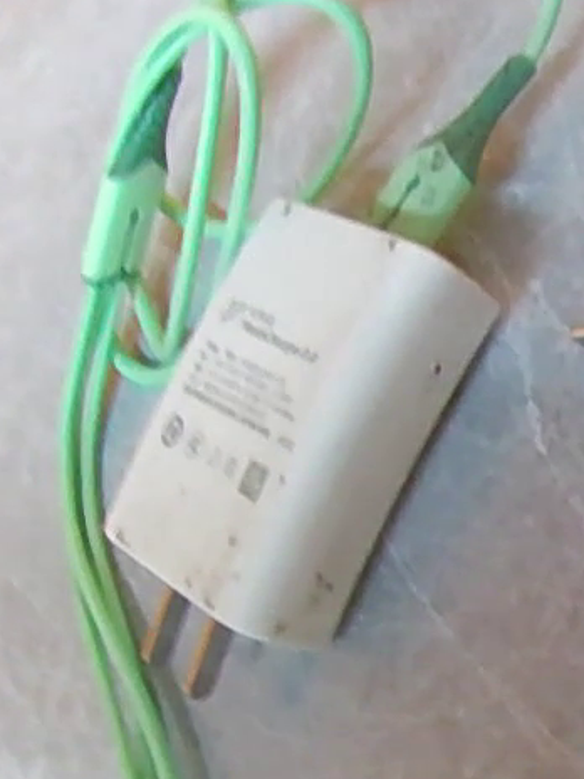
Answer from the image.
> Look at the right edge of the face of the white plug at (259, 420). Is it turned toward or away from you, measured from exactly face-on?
Toward
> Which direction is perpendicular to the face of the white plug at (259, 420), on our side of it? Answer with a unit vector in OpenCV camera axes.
x=-0.59, y=-0.30, z=-0.75
